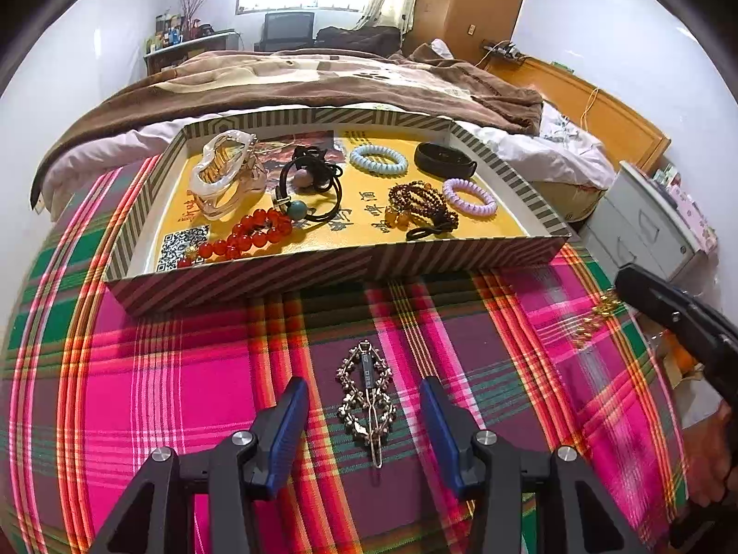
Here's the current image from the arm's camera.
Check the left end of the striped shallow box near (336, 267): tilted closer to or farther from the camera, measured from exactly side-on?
Closer to the camera.

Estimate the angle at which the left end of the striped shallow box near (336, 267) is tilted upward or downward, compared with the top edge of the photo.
7 deg downward.

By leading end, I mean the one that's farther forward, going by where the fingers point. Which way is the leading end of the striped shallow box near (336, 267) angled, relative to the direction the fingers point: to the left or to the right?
To the right.

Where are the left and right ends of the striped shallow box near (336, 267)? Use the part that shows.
(111, 305) and (566, 250)

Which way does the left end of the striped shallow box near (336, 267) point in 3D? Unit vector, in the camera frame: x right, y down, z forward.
(-0.95, 0.12, -0.29)

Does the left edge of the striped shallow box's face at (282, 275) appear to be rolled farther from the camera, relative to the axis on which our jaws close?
No.

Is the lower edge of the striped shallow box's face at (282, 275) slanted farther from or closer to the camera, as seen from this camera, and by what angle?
54 deg farther from the camera.

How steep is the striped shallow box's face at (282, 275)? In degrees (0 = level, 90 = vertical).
86 deg.

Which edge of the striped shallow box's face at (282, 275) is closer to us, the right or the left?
The left edge.

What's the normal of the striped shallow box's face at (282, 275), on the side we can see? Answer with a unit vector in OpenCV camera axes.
(0.25, 0.82, -0.52)

